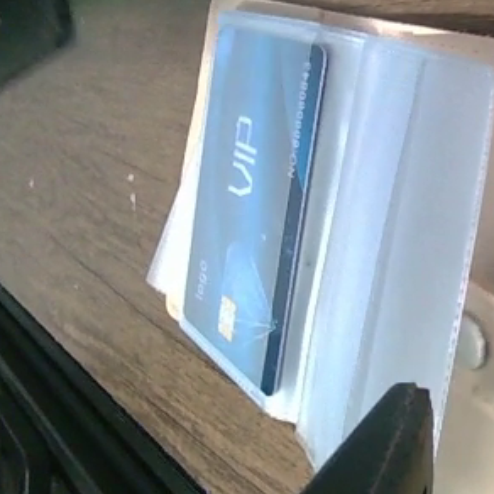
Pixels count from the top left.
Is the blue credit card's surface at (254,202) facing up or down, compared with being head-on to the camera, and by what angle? 0°
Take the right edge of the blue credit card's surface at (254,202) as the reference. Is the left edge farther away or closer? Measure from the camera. farther away
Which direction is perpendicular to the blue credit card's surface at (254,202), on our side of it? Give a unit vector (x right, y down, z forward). x=-0.89, y=0.04, z=-0.45
